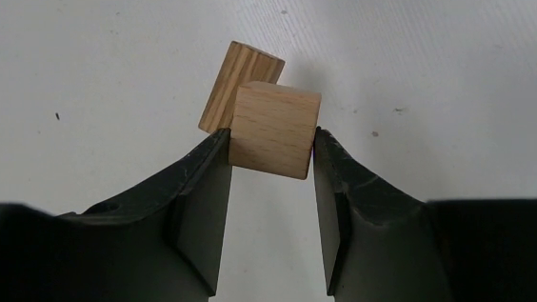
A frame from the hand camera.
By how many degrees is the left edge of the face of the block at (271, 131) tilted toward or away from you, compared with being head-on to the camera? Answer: 9° away
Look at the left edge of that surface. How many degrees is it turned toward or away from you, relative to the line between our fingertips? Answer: 7° away
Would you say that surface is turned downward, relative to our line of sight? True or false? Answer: true
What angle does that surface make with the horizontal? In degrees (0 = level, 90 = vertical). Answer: 8°
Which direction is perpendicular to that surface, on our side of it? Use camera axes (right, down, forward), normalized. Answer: (-0.17, 0.23, -0.96)
